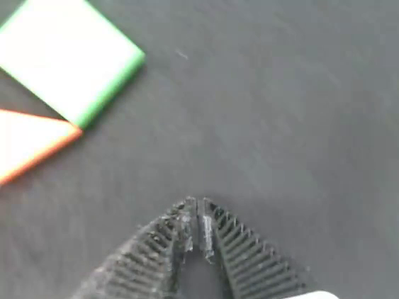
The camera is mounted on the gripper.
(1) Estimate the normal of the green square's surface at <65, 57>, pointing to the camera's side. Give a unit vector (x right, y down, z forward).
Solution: x=0.18, y=-0.03, z=-0.98
